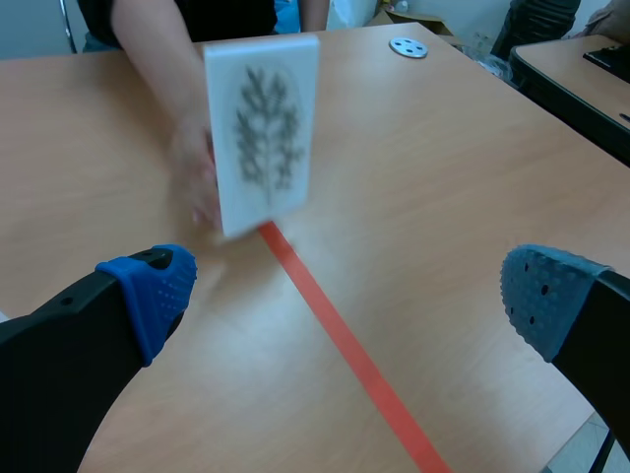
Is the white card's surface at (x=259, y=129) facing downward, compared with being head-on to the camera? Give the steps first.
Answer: Normal (right, down, forward): [0.64, 0.51, -0.57]
Result: Yep.
